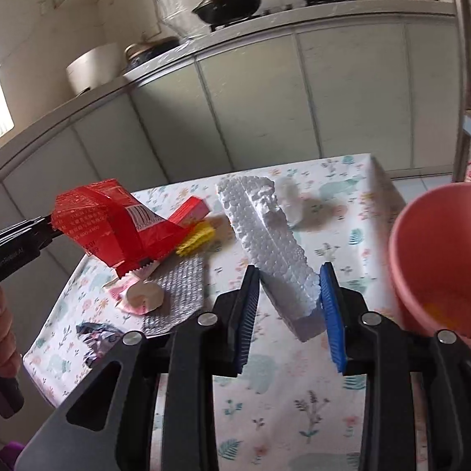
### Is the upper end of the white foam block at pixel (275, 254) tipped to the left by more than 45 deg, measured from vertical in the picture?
no

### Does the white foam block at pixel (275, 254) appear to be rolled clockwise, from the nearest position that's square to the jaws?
no

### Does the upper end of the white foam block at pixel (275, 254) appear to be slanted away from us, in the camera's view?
yes

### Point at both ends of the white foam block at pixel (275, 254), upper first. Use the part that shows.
(238, 170) and (315, 336)

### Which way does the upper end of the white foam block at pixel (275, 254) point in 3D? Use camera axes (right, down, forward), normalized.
[-0.35, -0.87, 0.35]

